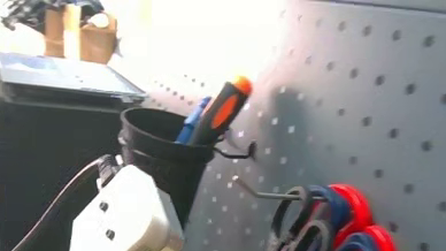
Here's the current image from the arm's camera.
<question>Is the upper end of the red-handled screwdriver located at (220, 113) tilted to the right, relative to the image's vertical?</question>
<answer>Yep</answer>
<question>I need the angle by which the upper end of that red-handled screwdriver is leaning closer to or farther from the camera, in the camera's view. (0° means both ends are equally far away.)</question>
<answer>Closer by 2 deg</answer>
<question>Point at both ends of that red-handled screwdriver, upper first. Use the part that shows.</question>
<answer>(247, 78) and (195, 147)</answer>
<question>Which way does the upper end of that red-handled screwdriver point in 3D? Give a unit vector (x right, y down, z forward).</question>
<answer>x=0.62, y=-0.78, z=-0.06</answer>
